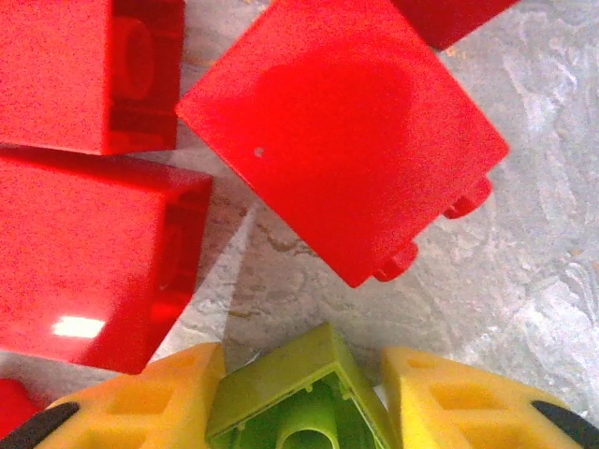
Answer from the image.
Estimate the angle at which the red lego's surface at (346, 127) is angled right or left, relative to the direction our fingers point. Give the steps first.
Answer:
Normal (right, down, forward): [0.00, 0.23, -0.97]
Fingers: [0.00, -0.43, 0.91]
Result: 0°
